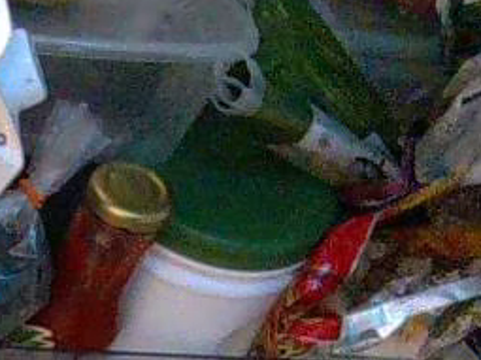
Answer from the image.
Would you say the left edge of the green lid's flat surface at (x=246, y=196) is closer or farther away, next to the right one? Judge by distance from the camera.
closer
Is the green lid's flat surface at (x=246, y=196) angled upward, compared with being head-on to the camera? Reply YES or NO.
YES
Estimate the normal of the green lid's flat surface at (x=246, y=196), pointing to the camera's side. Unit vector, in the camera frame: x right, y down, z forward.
[0.40, -0.66, -0.64]
